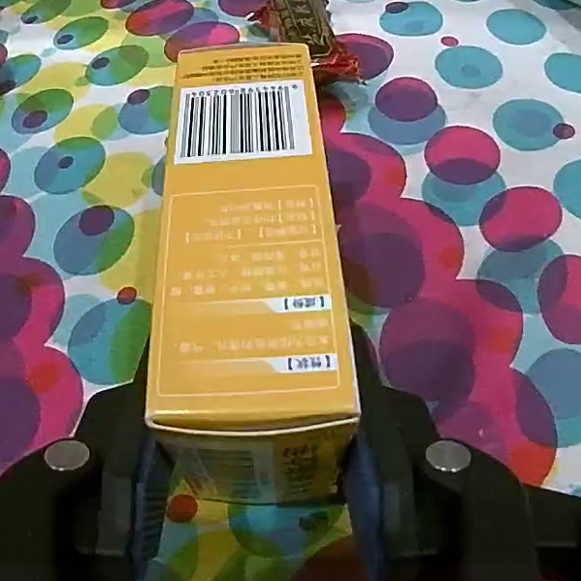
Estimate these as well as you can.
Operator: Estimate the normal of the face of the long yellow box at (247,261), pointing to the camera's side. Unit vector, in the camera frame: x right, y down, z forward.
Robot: [-0.03, -0.47, -0.88]
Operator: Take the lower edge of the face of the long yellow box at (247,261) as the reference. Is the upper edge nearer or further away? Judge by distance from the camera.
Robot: Further away.
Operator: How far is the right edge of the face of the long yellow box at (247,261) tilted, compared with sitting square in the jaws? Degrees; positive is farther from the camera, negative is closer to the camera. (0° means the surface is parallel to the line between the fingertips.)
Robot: -5
